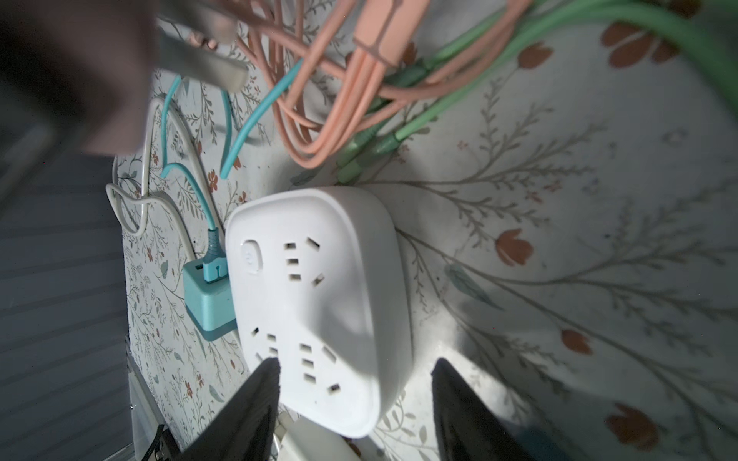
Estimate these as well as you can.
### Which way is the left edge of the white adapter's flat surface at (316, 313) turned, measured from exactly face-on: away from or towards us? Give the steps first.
Normal (right, down, forward): (-0.55, 0.14, -0.82)
Result: away

